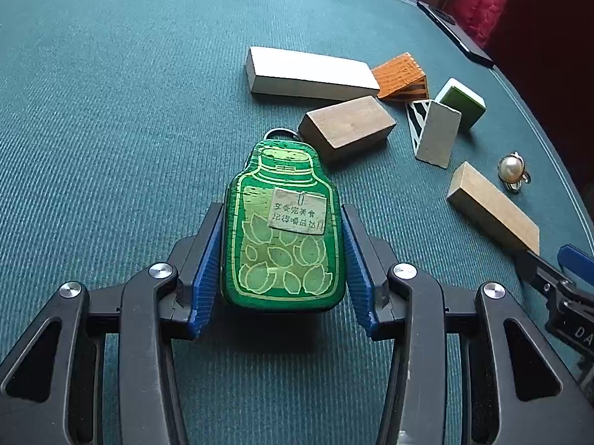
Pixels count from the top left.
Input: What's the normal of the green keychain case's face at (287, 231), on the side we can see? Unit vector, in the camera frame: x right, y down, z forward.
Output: x=0.24, y=-0.30, z=-0.92
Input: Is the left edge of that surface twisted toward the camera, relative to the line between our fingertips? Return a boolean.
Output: true
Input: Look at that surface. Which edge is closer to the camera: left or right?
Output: the left edge
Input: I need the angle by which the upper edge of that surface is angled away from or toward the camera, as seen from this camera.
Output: away from the camera by 16°
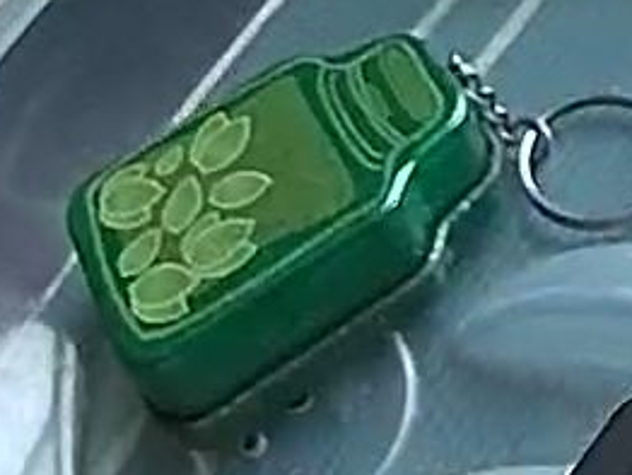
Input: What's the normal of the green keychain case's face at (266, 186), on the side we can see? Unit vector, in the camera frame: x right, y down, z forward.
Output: x=-0.36, y=-0.62, z=-0.70
